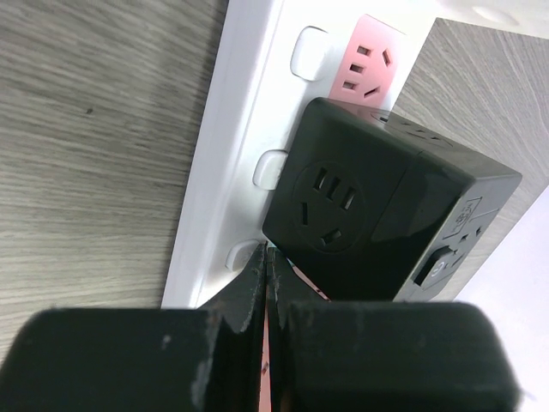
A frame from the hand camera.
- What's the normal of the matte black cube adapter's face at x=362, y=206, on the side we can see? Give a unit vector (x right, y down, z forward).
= x=-0.73, y=0.12, z=-0.67
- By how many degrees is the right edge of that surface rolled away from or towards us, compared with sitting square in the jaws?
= 47° towards us
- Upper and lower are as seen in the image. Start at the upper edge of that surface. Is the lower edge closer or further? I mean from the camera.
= further
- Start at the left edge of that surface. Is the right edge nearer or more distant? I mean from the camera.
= nearer
